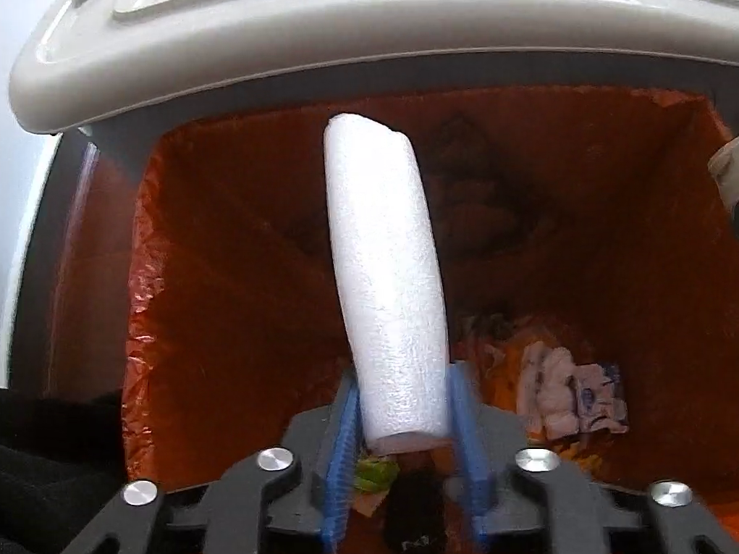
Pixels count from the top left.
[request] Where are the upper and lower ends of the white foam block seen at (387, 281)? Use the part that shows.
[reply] (365, 111) and (411, 451)
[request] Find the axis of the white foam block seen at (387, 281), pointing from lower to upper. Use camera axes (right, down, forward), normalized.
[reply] [-0.10, -0.89, 0.45]
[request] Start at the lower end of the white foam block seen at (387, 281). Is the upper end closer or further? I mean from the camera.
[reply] further
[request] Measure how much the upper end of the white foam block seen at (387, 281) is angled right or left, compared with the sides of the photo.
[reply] left by 8 degrees
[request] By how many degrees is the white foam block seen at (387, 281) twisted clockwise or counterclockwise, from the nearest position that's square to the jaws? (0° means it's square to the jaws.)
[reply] counterclockwise by 11 degrees
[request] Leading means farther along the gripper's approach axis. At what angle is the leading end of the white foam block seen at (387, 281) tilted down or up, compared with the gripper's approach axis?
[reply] up by 48 degrees
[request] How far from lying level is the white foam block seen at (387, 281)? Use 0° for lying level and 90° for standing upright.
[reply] 1 degree
